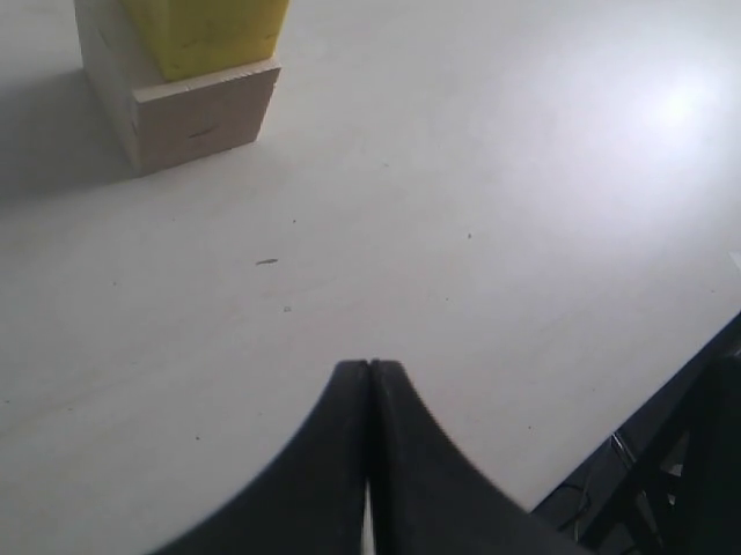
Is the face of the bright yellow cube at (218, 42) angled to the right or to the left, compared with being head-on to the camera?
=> right
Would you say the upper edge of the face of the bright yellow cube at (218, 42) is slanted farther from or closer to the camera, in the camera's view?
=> closer
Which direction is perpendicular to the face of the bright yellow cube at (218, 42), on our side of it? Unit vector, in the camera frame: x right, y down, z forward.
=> x=0.47, y=0.87, z=-0.13
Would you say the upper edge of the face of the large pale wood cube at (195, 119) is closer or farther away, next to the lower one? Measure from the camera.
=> closer
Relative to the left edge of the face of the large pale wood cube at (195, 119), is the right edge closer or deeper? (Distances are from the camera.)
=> deeper
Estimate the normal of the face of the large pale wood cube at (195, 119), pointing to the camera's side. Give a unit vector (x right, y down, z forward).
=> x=0.48, y=0.87, z=-0.10
